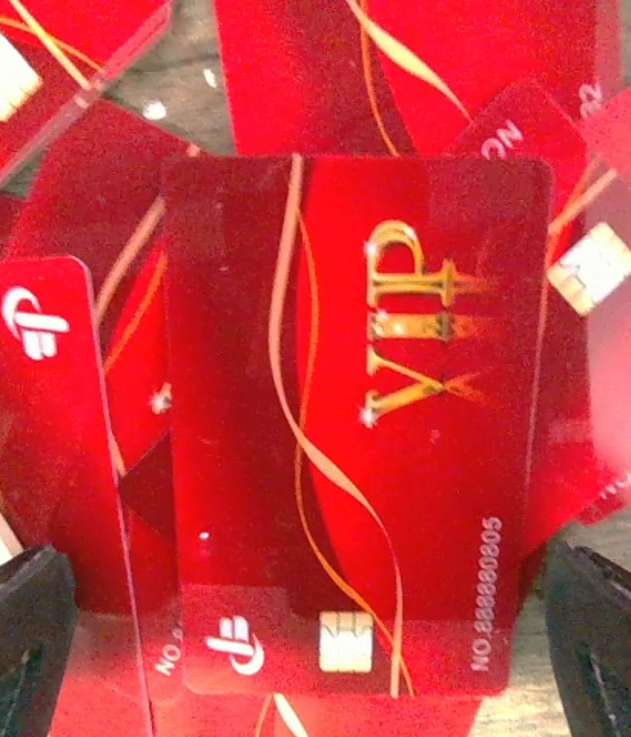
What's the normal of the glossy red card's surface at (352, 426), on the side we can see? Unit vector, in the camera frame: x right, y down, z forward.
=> (0.00, 0.20, -0.98)
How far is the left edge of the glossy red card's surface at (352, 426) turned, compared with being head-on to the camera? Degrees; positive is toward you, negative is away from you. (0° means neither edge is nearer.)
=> 4
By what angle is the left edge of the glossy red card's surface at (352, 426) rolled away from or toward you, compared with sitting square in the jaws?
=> 1° away
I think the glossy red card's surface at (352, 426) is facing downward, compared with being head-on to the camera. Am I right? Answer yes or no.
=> yes
